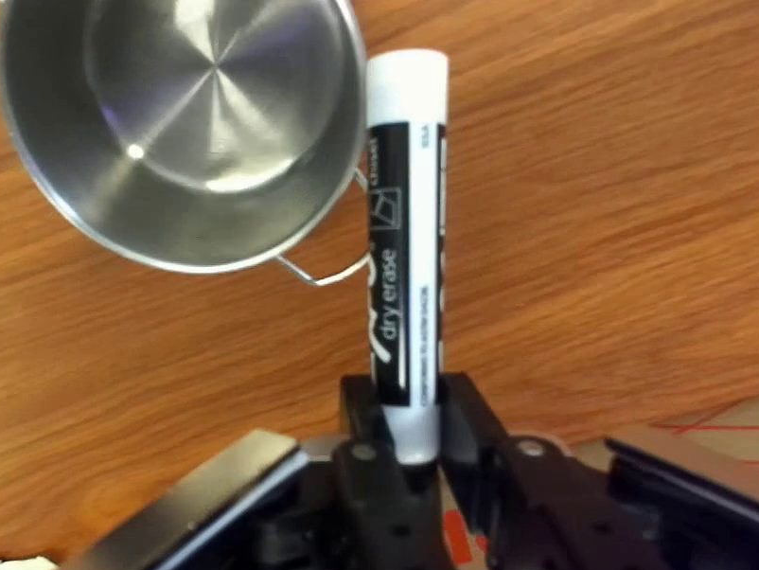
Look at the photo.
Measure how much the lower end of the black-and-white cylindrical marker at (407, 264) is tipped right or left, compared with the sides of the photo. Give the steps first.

Ends: lower (402, 464); upper (412, 49)
Result: left by 1°

